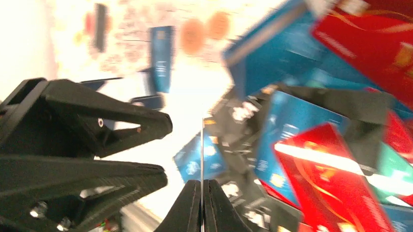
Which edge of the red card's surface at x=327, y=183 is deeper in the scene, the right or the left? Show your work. Normal (right, down, forward): x=-0.72, y=0.15, z=-0.68
Result: left
